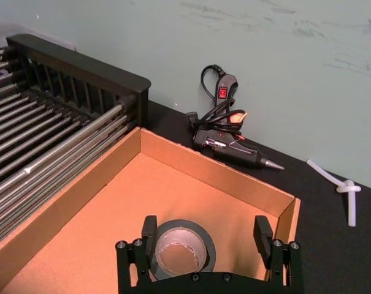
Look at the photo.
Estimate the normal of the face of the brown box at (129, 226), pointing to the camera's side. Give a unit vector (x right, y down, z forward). x=0.12, y=-0.74, z=-0.66
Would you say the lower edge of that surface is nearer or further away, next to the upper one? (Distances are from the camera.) nearer
